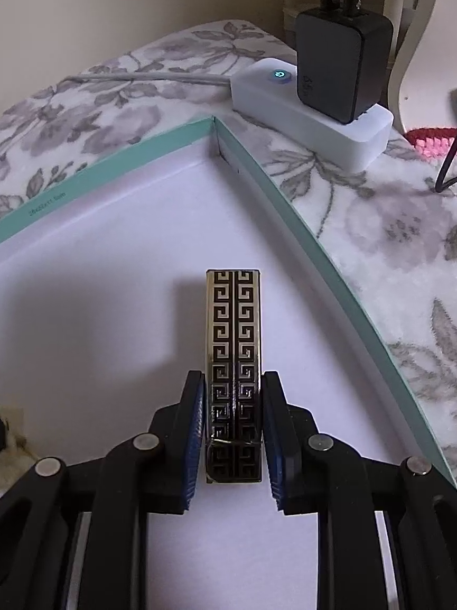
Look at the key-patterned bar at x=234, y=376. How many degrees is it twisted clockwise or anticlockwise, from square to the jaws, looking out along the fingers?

0 deg.

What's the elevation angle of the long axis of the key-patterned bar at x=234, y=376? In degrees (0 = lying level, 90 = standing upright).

13 deg.

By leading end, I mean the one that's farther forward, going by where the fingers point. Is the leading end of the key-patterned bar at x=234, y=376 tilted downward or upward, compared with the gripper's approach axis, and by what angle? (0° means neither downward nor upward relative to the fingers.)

Up by 65 deg.

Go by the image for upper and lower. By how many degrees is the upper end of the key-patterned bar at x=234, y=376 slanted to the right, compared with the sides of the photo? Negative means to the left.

0

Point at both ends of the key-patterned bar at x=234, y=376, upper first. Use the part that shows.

x=233, y=269 and x=234, y=483

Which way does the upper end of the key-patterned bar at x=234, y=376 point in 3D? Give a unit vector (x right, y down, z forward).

x=-0.01, y=-0.99, z=0.15

